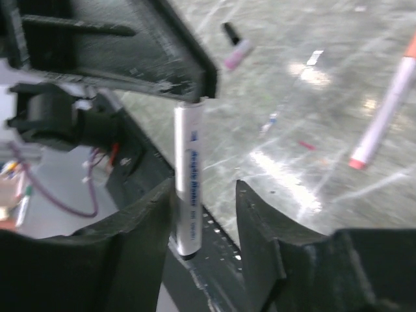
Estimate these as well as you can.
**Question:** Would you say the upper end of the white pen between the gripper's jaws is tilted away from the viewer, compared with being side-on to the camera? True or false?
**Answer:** False

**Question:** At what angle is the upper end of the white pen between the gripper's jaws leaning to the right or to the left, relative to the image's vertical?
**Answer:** 1° to the left

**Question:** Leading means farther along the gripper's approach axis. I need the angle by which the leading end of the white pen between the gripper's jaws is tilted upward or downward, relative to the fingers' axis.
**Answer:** 61° upward

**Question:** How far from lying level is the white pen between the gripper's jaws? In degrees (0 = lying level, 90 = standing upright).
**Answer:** 22°

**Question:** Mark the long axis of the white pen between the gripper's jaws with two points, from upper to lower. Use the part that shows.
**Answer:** (187,103) and (189,258)

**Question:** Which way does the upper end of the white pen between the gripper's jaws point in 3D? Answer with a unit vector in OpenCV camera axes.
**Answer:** (0.02, -0.93, -0.36)

